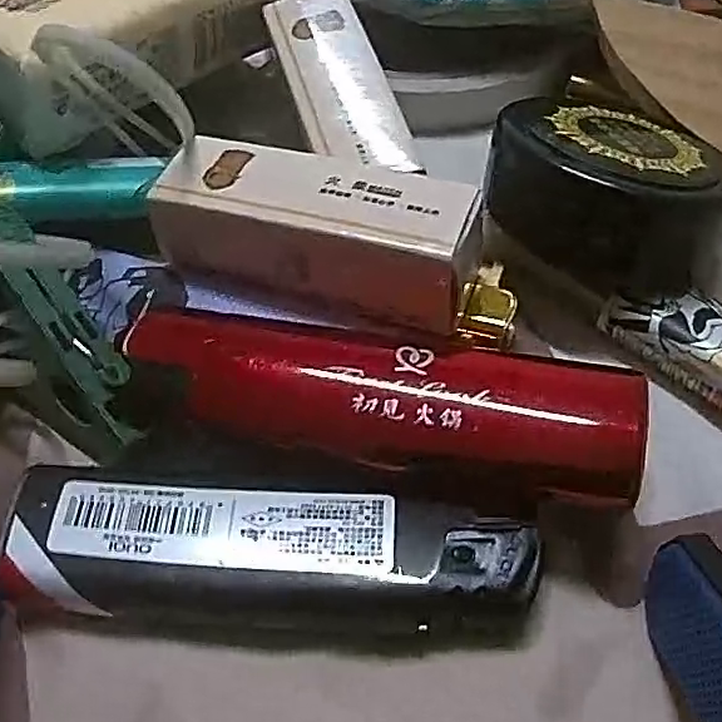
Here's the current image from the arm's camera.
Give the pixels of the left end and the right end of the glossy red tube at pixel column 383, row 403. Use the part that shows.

column 121, row 349 and column 646, row 450

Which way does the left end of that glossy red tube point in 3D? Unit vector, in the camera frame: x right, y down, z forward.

x=-0.97, y=-0.18, z=0.19

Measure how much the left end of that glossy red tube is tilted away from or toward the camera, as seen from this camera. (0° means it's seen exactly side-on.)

Away by 10 deg

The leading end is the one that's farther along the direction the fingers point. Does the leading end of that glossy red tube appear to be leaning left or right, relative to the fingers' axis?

Left

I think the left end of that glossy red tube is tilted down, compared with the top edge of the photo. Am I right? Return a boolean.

False

